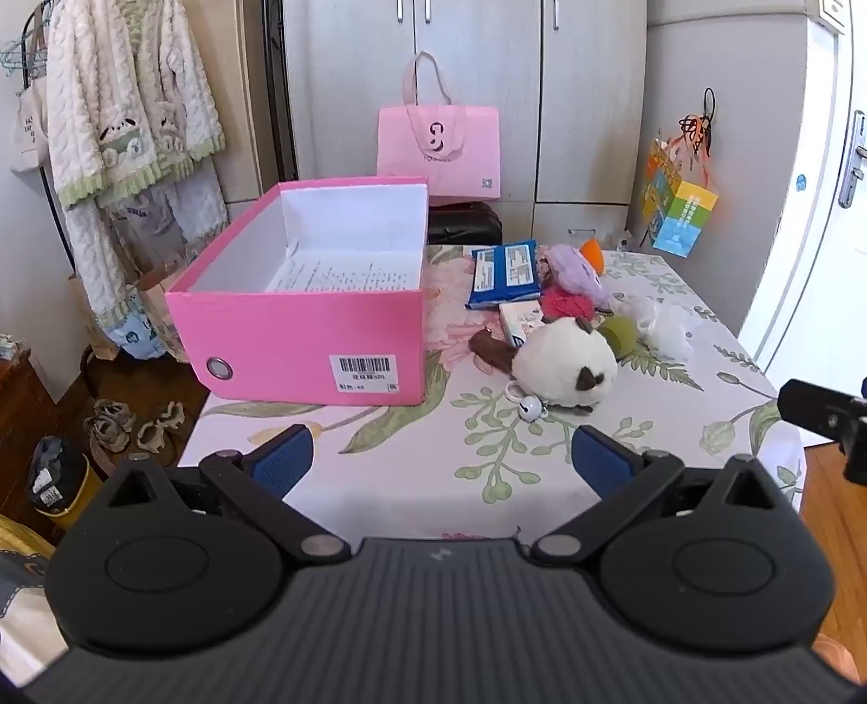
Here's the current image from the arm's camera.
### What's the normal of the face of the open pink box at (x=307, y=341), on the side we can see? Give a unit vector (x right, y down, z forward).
x=-0.01, y=0.64, z=-0.76

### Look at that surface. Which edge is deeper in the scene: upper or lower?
The lower edge

